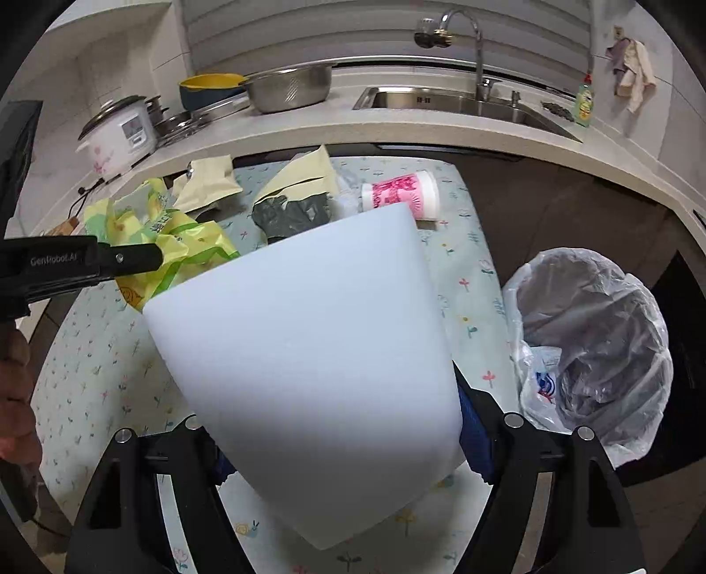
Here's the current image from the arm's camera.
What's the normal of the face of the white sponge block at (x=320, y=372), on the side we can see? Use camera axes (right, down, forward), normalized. (0.32, 0.06, -0.95)
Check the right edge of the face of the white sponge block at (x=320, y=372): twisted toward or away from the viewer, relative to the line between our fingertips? Away.
